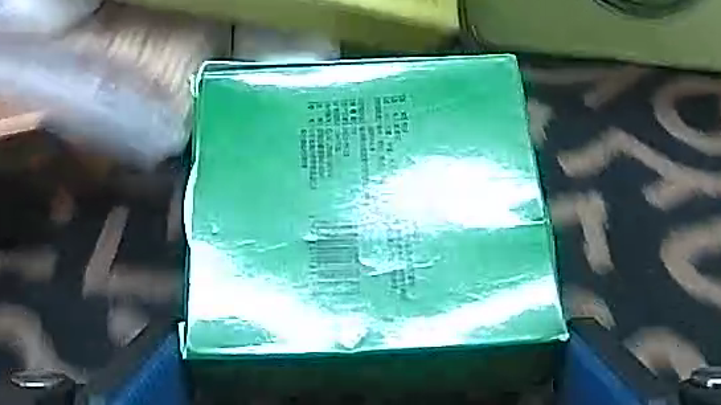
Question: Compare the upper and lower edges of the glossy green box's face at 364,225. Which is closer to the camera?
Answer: lower

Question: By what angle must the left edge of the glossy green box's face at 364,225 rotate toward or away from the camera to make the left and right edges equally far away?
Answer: turn it 3° toward the camera

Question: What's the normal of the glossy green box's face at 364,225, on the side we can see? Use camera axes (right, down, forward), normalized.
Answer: (-0.05, -0.55, -0.83)

